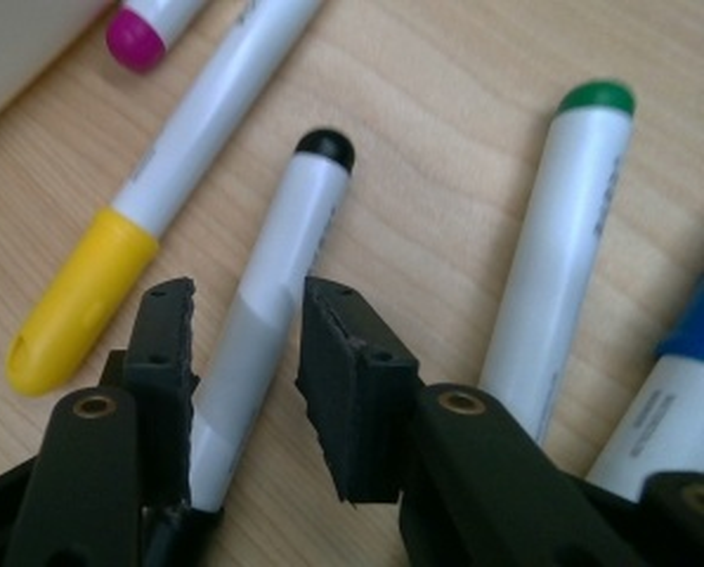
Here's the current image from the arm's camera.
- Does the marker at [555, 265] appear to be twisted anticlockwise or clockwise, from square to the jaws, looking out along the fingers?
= Clockwise
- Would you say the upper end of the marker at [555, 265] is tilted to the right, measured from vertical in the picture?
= Yes
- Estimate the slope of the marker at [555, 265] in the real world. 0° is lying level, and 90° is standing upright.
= 3°
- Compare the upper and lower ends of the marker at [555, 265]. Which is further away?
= Upper
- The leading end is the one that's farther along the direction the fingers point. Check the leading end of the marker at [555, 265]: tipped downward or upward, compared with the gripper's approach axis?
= Up
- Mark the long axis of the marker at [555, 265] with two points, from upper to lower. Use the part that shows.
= [606, 81] and [508, 431]
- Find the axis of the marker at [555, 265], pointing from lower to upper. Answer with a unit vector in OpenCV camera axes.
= [0.27, -0.95, 0.12]
